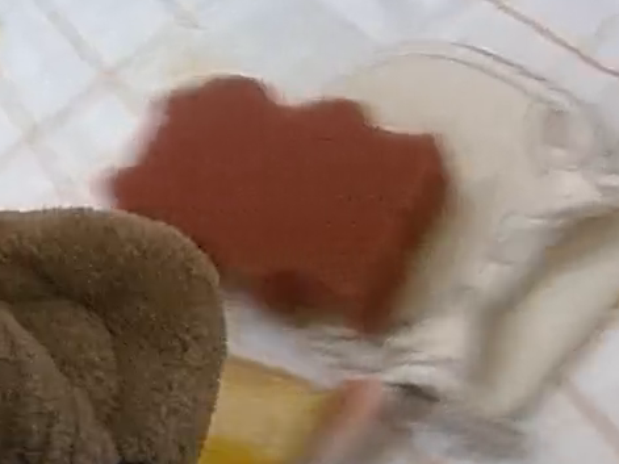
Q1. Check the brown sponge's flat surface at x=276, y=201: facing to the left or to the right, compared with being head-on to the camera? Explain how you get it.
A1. Normal (right, down, forward): x=-0.30, y=-0.55, z=-0.77
Result: to the left

